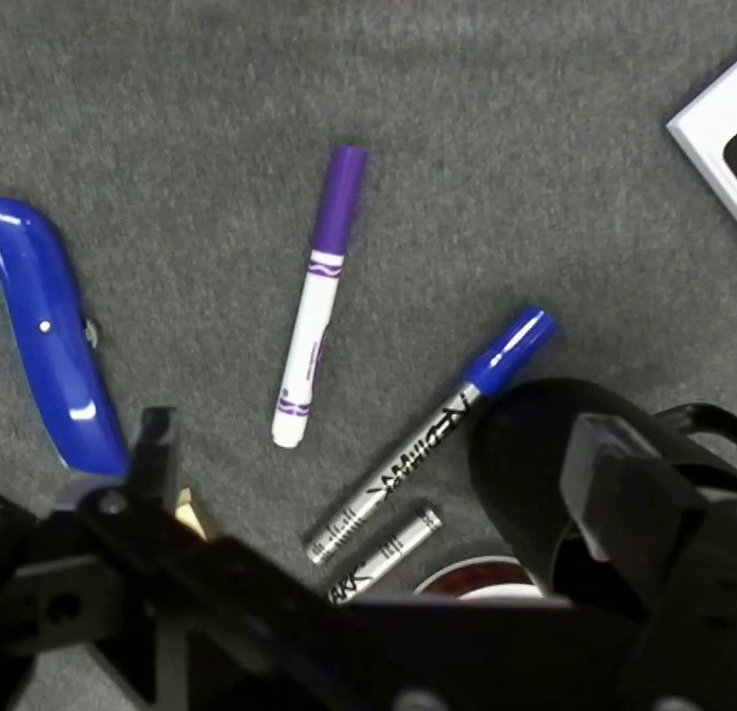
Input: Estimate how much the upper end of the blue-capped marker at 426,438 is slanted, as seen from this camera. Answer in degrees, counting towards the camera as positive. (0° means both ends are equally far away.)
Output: 8
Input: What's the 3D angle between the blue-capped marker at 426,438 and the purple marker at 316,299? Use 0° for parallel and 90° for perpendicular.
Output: 28 degrees.
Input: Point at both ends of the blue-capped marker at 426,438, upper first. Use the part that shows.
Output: 547,313 and 310,558
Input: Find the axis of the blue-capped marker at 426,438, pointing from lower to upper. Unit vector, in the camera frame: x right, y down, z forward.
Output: (0.66, -0.74, -0.10)
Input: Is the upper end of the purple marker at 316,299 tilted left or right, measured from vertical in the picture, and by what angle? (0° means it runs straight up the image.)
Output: 13 degrees right.
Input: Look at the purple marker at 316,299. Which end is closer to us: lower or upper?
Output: The upper end.
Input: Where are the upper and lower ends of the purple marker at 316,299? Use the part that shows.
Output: 351,146 and 282,447
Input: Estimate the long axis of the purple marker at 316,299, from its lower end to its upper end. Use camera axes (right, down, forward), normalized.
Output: (0.24, -0.95, -0.22)
